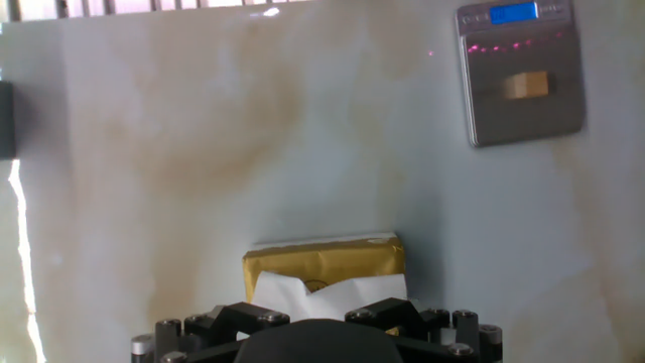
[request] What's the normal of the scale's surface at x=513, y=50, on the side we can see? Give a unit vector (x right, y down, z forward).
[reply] [0.09, 0.08, -0.99]
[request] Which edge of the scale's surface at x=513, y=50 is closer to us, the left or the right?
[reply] Left
